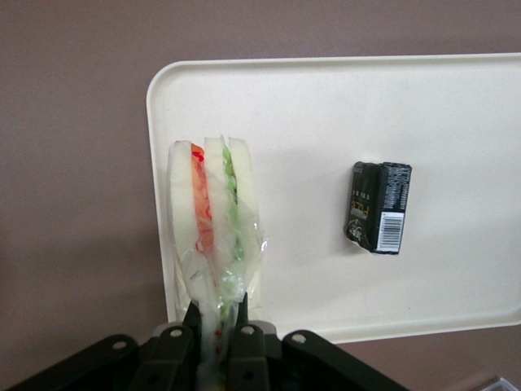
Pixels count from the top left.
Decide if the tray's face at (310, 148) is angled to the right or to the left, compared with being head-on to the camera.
Right
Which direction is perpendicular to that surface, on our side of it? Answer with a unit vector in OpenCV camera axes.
x=0.08, y=0.13, z=-0.99
